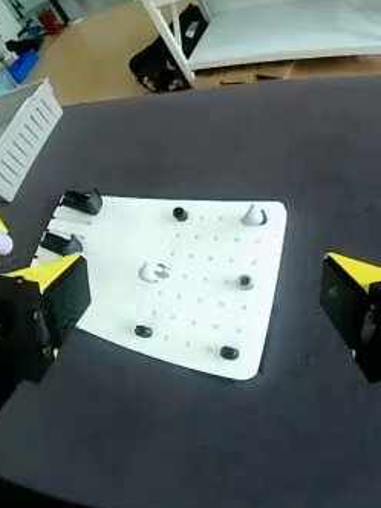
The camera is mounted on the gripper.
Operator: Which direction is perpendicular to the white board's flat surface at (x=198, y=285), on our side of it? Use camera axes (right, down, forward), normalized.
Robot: [-0.42, -0.37, -0.83]
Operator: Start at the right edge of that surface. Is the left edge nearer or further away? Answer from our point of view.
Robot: further away
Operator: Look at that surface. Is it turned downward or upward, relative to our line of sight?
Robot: up
